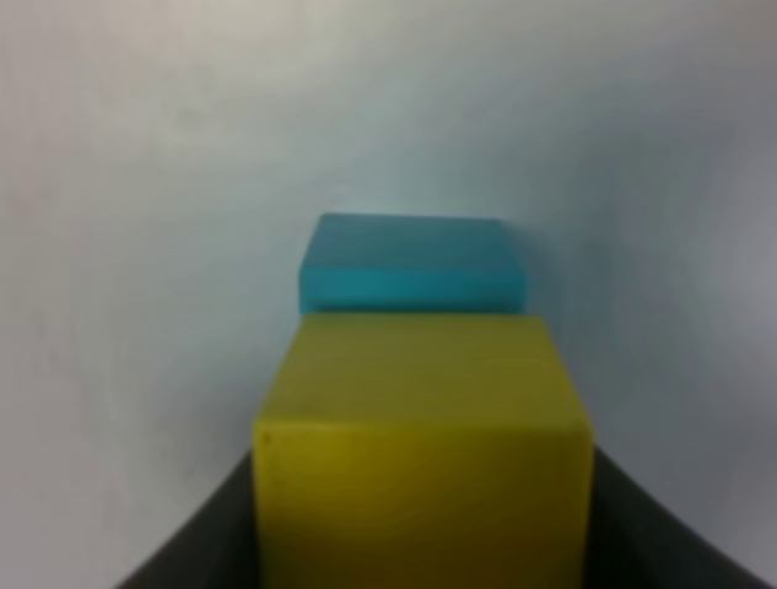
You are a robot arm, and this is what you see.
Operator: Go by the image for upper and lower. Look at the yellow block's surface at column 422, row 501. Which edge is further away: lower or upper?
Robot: The lower edge.
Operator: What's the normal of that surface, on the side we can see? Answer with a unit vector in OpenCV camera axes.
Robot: x=-0.02, y=0.21, z=-0.98
